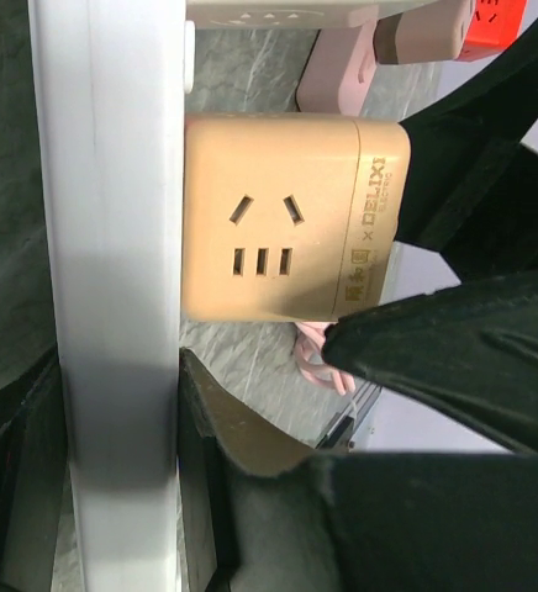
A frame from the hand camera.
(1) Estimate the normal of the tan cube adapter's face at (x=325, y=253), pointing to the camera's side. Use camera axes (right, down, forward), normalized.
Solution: x=0.25, y=0.36, z=-0.90
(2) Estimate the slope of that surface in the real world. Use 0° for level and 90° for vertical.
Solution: 50 deg
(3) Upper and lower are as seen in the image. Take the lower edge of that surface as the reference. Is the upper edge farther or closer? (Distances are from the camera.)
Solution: Closer
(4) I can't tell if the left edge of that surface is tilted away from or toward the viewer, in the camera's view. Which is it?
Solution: Toward
